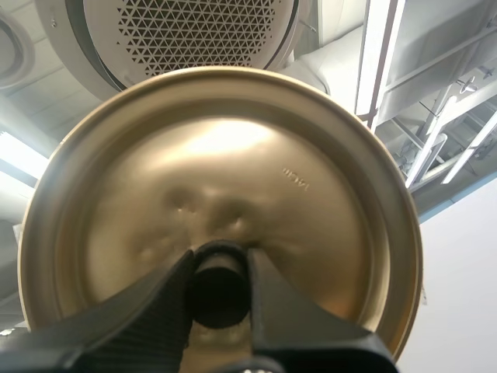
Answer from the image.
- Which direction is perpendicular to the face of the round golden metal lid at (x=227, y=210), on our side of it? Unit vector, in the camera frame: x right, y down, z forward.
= [-0.02, 0.03, -1.00]
